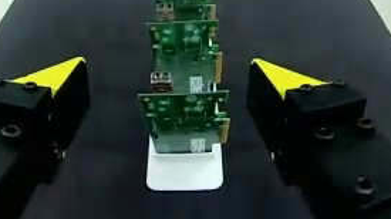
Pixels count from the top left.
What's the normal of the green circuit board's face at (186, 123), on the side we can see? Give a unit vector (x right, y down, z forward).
[0.06, 0.86, -0.51]
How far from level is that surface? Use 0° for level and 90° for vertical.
90 degrees
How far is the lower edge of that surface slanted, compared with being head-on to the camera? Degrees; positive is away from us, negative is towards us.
62
